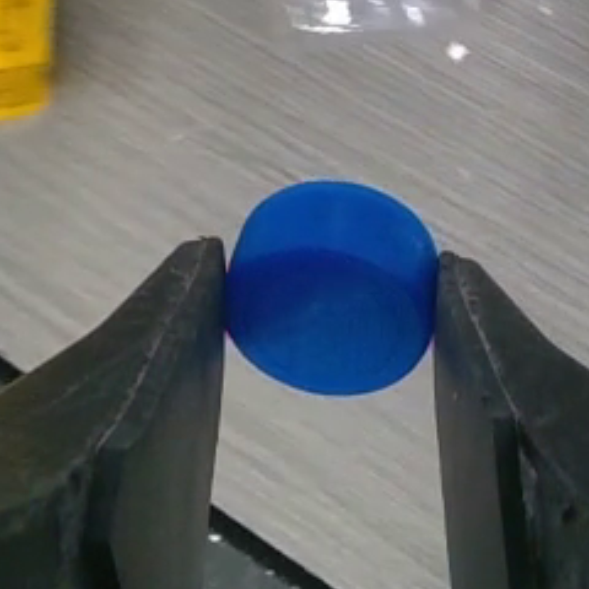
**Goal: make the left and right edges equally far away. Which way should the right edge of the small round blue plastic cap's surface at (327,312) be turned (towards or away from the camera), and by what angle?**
turn it away from the camera by 7°

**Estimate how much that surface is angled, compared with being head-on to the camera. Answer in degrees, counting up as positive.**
-37

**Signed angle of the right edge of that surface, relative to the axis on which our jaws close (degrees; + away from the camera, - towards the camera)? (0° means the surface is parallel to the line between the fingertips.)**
-5

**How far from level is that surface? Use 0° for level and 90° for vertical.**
21°

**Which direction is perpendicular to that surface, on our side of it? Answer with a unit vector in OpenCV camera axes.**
(-0.13, 0.58, -0.81)

